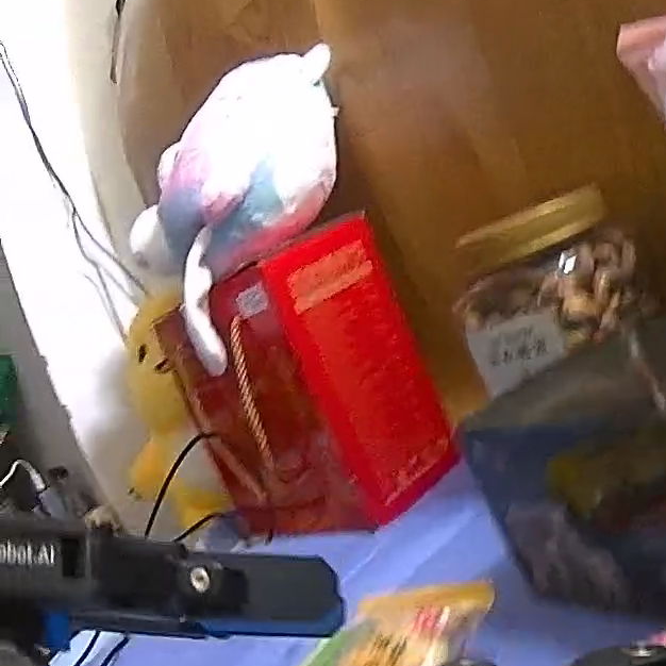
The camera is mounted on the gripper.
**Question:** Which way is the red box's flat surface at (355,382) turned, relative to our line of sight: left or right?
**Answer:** Right

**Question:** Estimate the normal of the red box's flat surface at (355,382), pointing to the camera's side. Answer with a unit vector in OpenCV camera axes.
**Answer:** [0.52, -0.17, -0.83]

